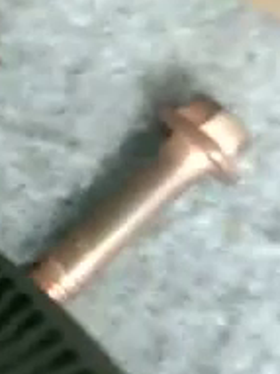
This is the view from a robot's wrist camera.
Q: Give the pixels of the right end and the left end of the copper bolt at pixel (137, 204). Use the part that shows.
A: (232, 113) and (45, 292)
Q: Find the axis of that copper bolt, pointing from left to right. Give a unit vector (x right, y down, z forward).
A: x=0.71, y=-0.70, z=0.05
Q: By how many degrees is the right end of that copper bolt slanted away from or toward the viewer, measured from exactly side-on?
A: 2 deg away
